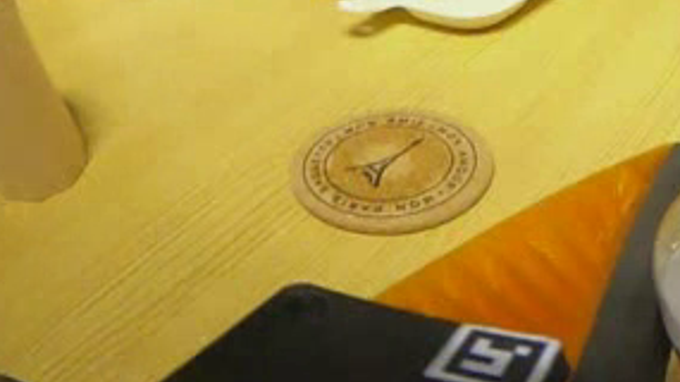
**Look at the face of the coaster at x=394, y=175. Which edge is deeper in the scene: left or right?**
Left

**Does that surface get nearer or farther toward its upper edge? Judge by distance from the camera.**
Farther

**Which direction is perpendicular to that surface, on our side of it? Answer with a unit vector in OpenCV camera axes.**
(-0.25, -0.73, -0.64)

